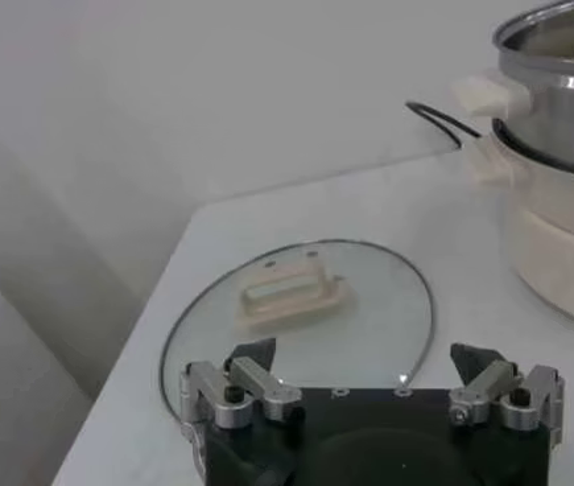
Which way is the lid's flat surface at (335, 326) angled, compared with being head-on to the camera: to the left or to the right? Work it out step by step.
Normal (right, down, forward): x=-0.26, y=-0.80, z=-0.53
Result: To the left
